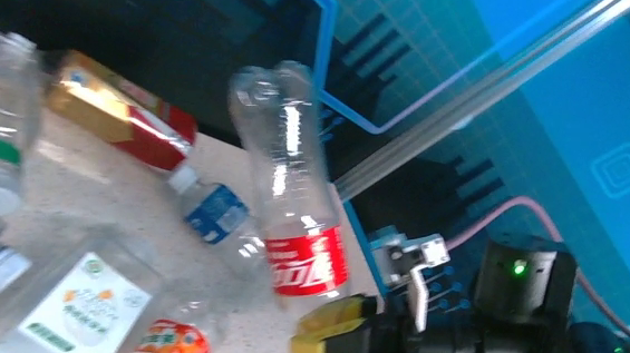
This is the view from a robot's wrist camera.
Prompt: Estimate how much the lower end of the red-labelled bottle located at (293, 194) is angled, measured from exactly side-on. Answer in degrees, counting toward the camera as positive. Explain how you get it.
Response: Ends: lower (318, 311); upper (265, 64)
Axis, upper to lower (right, down, forward): x=0.19, y=0.98, z=0.02
Result: -3

